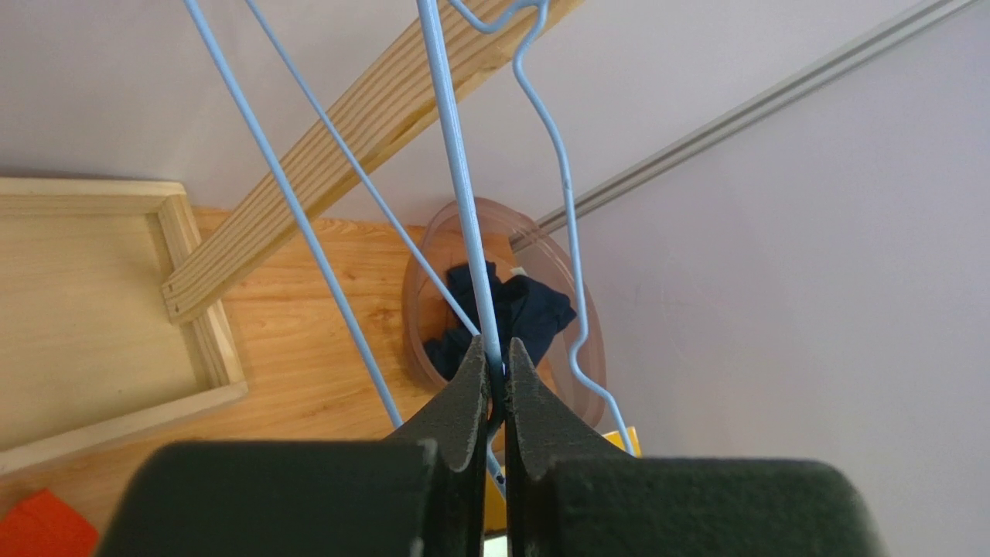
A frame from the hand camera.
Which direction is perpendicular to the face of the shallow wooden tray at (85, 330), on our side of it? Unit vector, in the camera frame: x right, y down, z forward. [0.71, -0.37, -0.60]
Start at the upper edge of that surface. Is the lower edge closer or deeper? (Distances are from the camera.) closer
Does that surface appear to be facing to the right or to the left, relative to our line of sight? right
